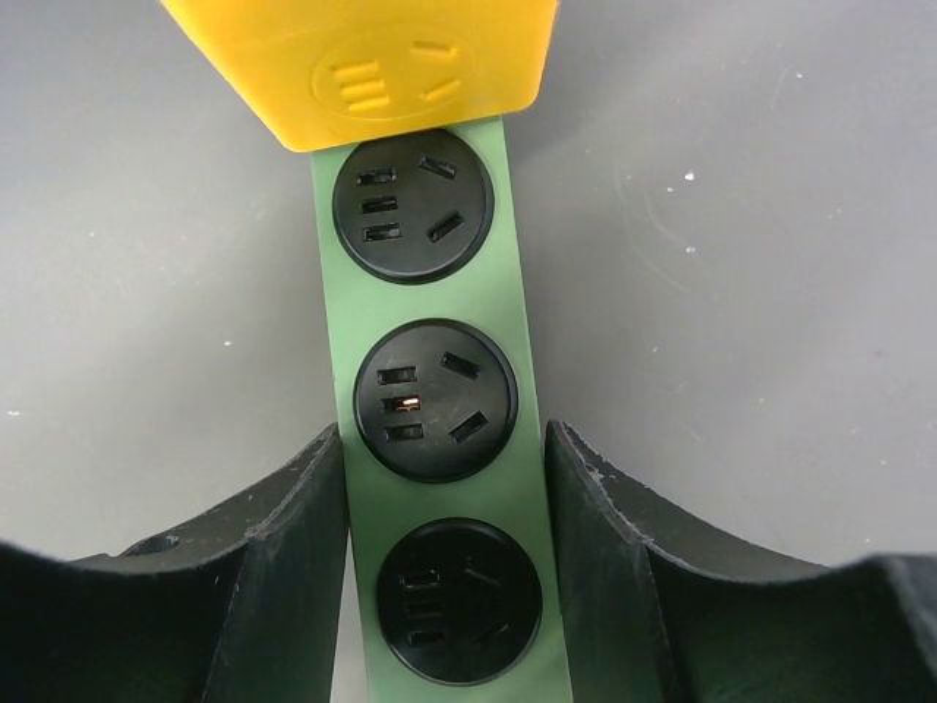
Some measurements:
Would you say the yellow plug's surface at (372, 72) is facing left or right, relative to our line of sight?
Right.

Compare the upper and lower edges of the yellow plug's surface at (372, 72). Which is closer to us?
The upper edge.

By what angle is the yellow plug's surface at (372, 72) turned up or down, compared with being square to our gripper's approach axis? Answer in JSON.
{"direction": "down", "degrees": 35}

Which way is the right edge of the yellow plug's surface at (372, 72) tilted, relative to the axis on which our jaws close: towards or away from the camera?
Away.

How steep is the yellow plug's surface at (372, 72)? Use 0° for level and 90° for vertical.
88°.

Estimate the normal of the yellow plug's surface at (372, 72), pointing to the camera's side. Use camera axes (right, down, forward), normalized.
[0.18, 0.98, -0.09]

